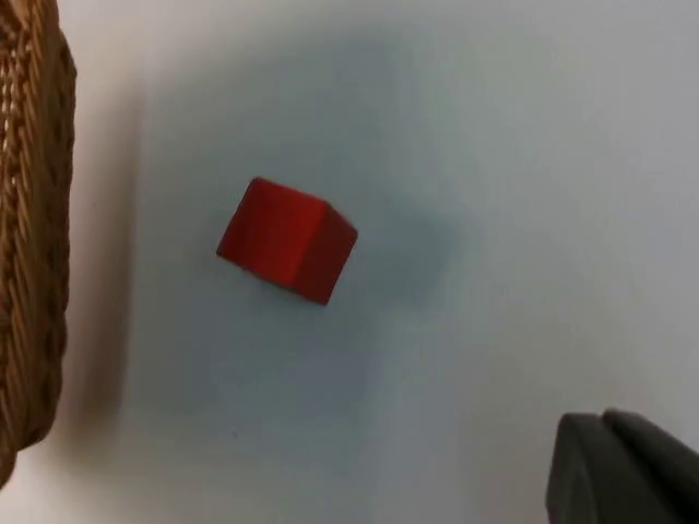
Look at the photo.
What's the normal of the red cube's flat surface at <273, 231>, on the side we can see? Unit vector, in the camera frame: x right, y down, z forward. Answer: [-0.34, -0.29, -0.89]
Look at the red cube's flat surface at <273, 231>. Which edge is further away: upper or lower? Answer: upper
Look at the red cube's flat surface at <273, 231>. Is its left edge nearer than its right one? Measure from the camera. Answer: no
